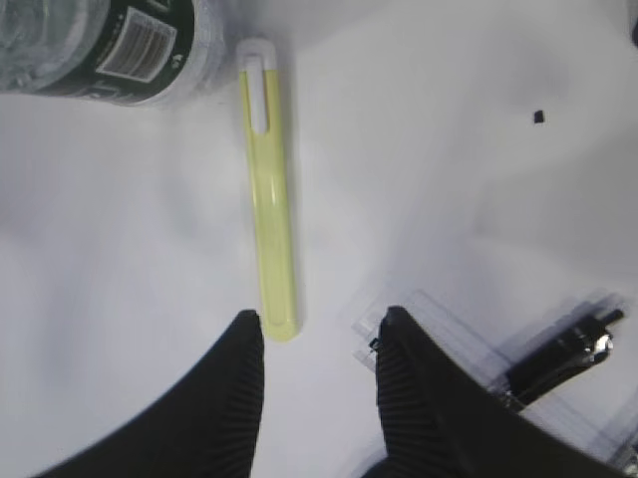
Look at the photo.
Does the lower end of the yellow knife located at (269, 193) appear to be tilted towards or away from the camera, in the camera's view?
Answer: Away.
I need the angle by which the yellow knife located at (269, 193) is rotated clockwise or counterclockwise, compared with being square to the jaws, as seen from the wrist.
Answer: Counterclockwise by 4 deg.
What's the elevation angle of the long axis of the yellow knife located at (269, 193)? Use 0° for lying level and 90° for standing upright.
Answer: 3 deg.
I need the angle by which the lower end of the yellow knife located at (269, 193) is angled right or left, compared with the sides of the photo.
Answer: Right by 5 deg.
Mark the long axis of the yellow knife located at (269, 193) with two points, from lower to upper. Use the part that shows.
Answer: (282, 341) and (256, 38)
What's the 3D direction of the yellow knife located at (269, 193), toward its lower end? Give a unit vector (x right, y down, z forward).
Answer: (0.06, 0.97, 0.23)
